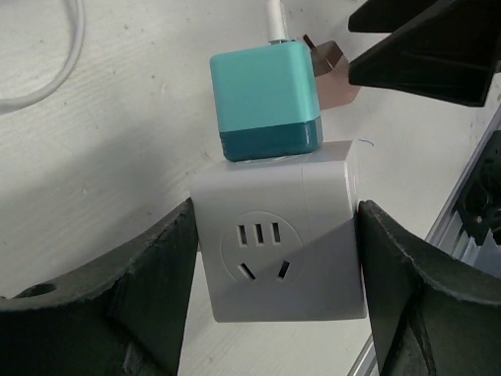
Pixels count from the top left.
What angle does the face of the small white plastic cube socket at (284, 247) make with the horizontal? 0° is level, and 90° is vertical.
55°
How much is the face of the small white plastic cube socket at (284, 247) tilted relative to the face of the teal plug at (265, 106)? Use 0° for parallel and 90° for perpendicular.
3°
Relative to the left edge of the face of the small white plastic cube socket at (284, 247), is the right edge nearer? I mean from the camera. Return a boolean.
true
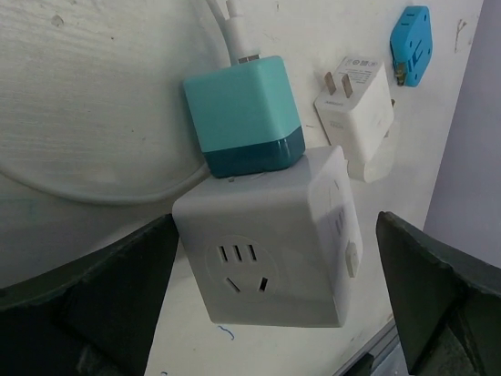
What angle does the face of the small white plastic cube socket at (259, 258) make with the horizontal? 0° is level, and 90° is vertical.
66°
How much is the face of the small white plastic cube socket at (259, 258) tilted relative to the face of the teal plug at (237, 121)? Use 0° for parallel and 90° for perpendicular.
2°
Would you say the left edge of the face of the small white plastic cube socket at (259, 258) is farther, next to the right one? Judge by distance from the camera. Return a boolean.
true
